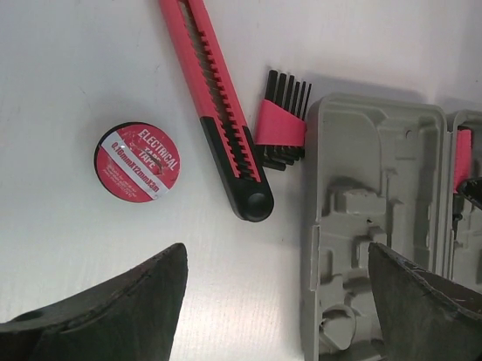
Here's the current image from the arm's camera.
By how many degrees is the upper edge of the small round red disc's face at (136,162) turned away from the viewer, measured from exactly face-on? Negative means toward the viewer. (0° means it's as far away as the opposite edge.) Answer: 0
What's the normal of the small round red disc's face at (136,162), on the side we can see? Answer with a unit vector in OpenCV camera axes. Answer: x=0.36, y=0.04, z=-0.93
